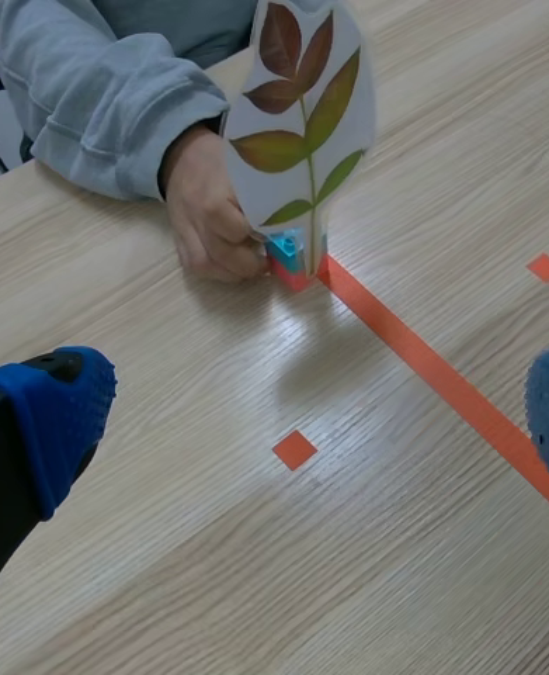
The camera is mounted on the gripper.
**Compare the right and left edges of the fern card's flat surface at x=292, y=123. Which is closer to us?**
the left edge

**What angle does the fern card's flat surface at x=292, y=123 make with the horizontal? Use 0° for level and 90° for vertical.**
89°

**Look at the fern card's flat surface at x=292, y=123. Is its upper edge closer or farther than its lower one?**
closer

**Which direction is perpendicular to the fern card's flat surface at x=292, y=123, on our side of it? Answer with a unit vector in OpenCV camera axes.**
(0.50, 0.68, -0.54)

